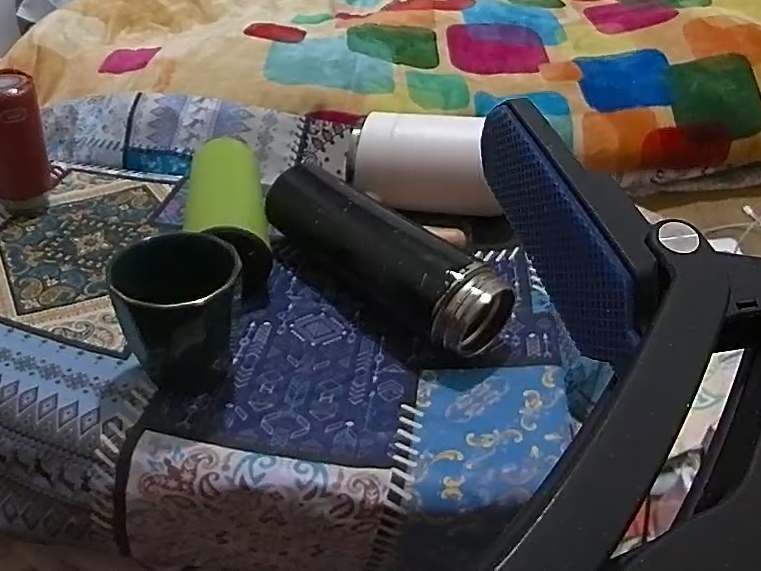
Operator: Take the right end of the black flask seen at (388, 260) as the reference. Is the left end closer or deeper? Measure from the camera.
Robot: Deeper
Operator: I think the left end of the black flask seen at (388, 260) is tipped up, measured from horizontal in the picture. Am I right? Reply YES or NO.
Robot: YES
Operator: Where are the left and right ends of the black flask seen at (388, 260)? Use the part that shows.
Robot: (277, 178) and (501, 337)
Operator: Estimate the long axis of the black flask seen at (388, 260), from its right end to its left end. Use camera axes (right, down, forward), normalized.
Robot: [-0.65, -0.53, 0.54]
